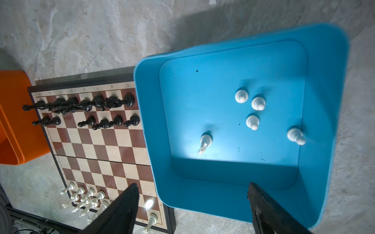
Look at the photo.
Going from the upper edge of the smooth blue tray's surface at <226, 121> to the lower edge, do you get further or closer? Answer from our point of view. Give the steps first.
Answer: Normal (right, down, forward): x=-0.31, y=0.28, z=-0.91
Result: further
